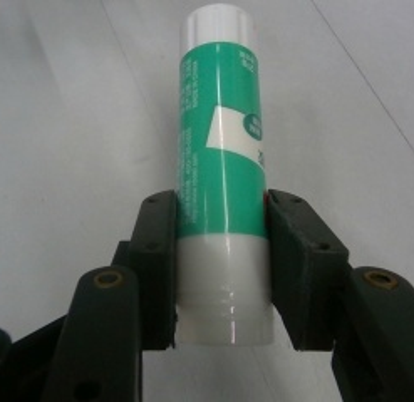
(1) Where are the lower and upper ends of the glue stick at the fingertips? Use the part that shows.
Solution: <224, 344> and <218, 4>
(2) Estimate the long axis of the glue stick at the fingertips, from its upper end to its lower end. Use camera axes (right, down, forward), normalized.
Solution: [0.00, 0.95, -0.32]
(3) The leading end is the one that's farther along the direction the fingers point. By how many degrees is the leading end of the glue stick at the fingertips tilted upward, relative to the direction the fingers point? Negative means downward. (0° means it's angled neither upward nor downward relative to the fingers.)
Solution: 53
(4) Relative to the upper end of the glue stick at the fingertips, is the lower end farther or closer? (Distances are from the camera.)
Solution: Closer.
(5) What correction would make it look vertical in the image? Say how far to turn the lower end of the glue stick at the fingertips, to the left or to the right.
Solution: Turn it 1 deg to the left.
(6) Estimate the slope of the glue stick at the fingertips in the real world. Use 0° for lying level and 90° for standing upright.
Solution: 2 deg.
